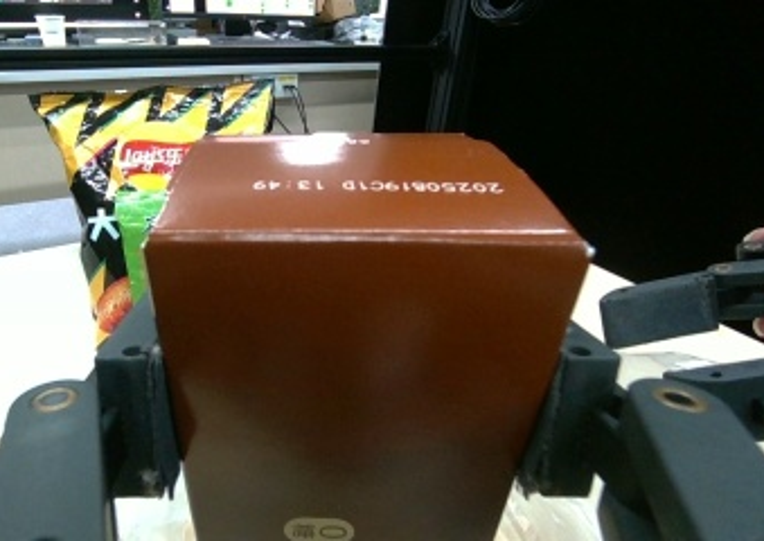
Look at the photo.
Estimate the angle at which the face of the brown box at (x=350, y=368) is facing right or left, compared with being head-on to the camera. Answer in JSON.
{"direction": "right", "degrees": 5}
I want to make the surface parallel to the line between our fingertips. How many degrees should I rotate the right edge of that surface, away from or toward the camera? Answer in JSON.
{"turn": "away", "degrees": 2}
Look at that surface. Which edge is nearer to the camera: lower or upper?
upper
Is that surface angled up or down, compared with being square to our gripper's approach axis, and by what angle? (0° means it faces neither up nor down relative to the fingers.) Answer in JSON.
{"direction": "down", "degrees": 12}
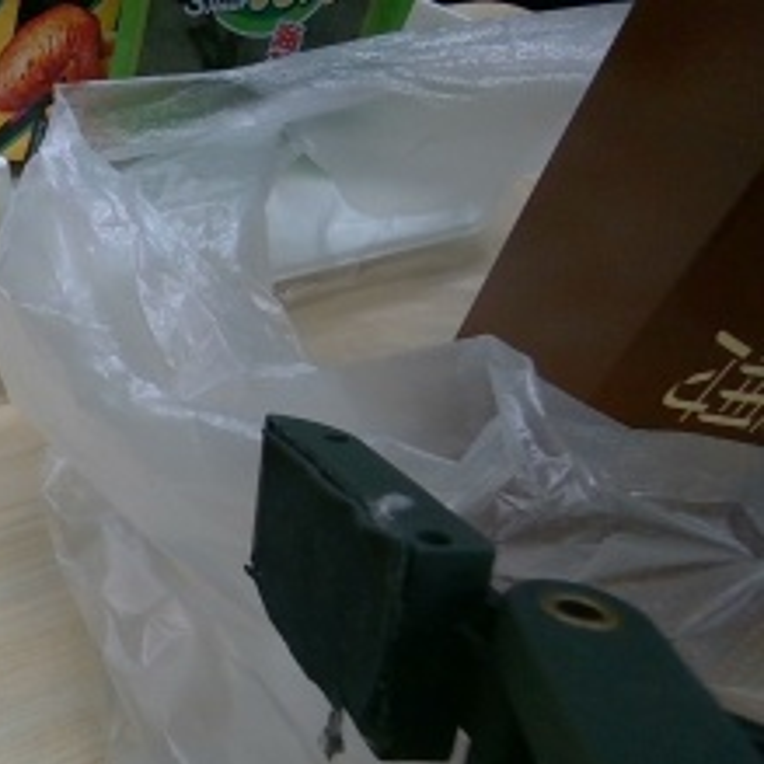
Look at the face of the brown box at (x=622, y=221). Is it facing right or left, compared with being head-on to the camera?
left
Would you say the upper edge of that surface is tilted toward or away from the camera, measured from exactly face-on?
away
